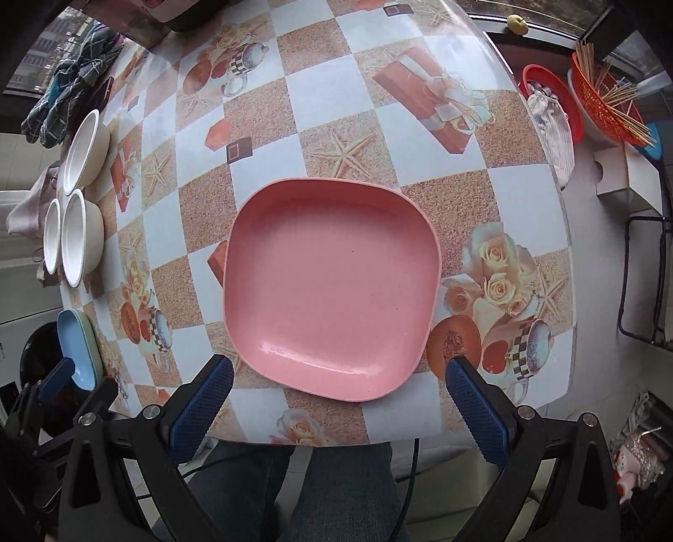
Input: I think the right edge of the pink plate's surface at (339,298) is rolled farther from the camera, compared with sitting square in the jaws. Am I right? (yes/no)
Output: no
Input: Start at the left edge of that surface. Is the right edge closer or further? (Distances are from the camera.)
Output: closer
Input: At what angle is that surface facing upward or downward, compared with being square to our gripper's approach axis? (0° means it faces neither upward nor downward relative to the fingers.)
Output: upward by 9°
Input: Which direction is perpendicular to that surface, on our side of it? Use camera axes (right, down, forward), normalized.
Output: (-0.21, 0.06, -0.98)
